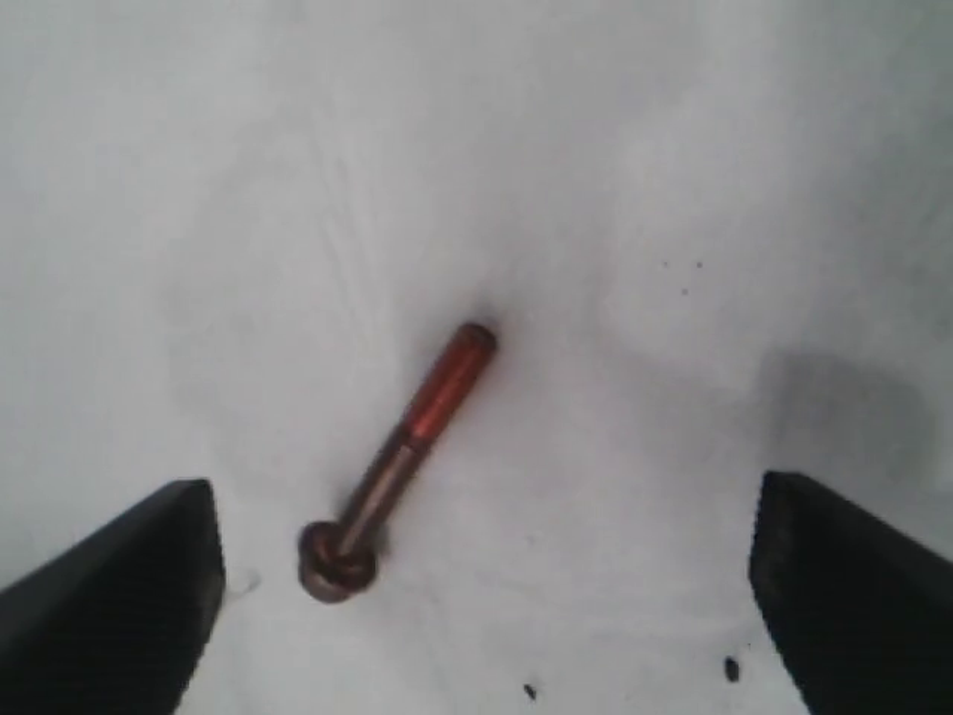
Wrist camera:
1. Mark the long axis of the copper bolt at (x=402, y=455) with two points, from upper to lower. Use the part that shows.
(x=483, y=326) and (x=313, y=597)
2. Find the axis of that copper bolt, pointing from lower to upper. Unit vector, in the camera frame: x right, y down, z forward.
x=0.49, y=-0.78, z=-0.40
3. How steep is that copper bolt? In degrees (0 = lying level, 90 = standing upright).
1°
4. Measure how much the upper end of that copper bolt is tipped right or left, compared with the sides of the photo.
Right by 32°
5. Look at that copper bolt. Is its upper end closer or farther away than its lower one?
Closer
